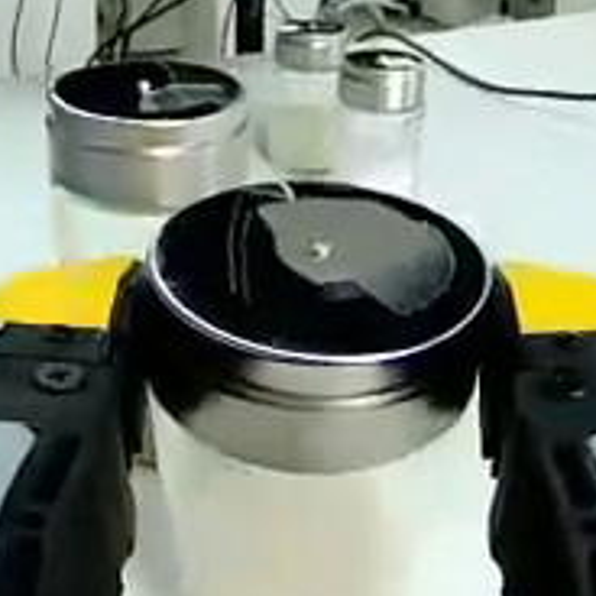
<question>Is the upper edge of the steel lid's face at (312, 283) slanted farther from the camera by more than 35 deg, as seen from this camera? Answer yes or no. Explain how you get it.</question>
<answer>Normal (right, down, forward): x=0.04, y=-0.77, z=-0.64
Result: yes</answer>
